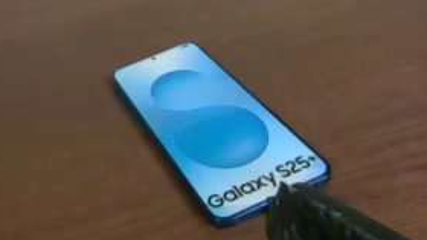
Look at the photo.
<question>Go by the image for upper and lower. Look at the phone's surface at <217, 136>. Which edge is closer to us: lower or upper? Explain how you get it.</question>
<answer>Normal (right, down, forward): [-0.07, -0.72, -0.69]
Result: The lower edge</answer>
